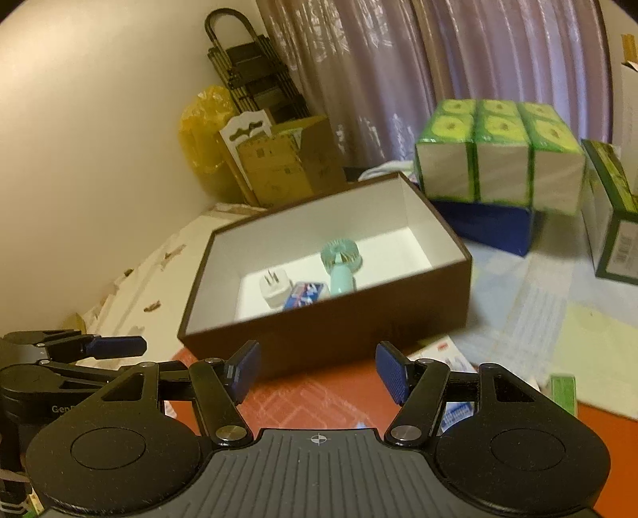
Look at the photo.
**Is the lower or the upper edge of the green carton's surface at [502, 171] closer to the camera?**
Upper

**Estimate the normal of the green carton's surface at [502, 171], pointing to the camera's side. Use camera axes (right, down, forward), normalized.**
(-0.47, 0.67, -0.57)

